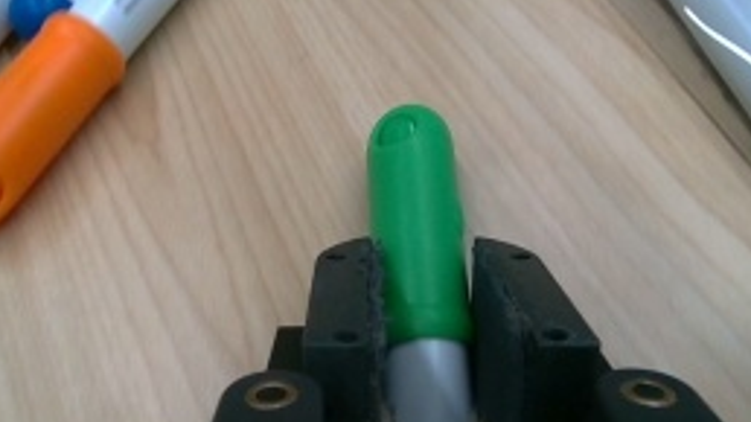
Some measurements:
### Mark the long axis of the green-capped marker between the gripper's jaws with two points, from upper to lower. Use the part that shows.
x=403, y=105 and x=437, y=345

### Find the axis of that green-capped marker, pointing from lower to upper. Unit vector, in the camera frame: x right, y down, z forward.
[-0.09, -0.86, 0.50]

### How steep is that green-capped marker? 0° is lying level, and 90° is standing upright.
1 degree

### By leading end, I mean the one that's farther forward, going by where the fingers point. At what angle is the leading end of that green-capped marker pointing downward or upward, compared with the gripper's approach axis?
Upward by 46 degrees

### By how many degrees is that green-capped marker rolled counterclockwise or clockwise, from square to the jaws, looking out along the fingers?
Counterclockwise by 7 degrees

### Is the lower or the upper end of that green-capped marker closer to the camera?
The lower end

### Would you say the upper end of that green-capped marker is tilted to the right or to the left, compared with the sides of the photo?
To the left

